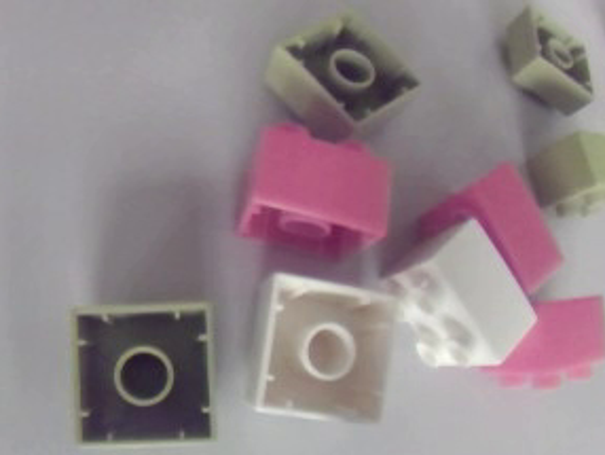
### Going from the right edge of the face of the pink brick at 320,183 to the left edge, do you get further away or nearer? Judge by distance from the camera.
Nearer.

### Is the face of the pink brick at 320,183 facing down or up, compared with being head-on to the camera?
Up.

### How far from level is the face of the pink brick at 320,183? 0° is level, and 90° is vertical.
2°.

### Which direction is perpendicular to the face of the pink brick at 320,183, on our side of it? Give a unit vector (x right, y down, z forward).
x=0.23, y=-0.28, z=-0.93

